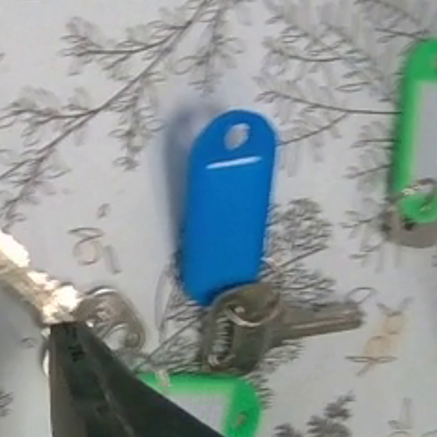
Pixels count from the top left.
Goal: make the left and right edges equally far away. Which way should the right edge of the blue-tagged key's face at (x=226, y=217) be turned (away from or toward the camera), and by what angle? turn it 32 degrees toward the camera
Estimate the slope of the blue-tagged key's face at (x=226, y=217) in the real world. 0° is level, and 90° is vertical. 14 degrees
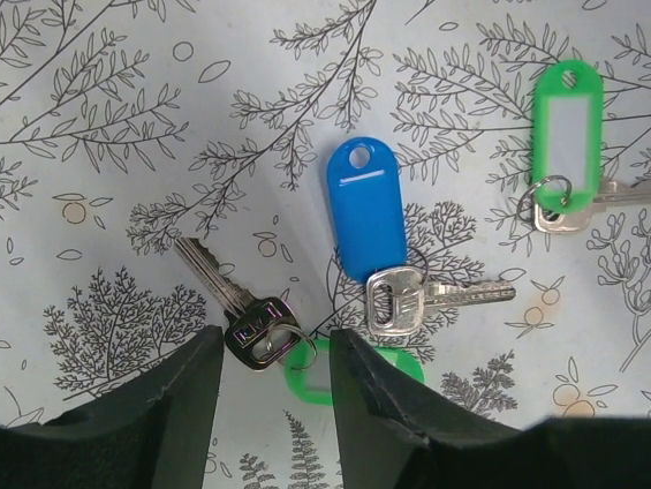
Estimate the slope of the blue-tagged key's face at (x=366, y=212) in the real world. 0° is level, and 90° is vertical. 14 degrees
